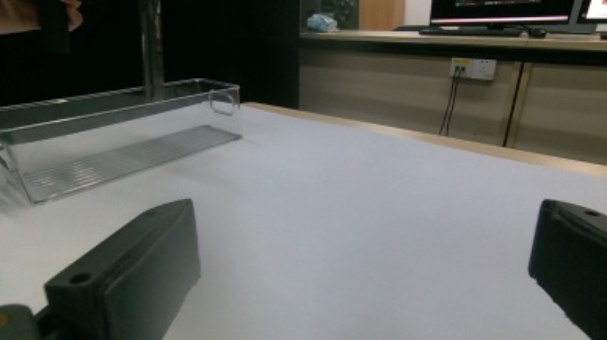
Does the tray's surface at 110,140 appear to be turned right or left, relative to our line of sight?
Right
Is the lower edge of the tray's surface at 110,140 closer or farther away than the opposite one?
Farther away
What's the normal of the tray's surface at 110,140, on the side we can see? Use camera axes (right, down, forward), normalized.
x=0.75, y=0.25, z=-0.61
